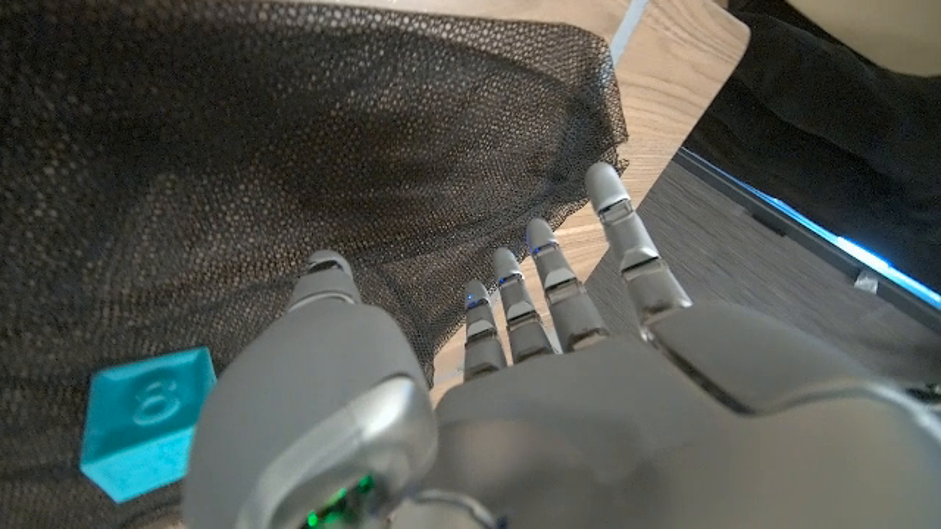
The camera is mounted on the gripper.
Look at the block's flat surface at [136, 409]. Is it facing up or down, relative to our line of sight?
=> up
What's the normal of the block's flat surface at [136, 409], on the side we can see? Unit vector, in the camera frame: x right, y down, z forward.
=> x=0.37, y=-0.74, z=-0.56
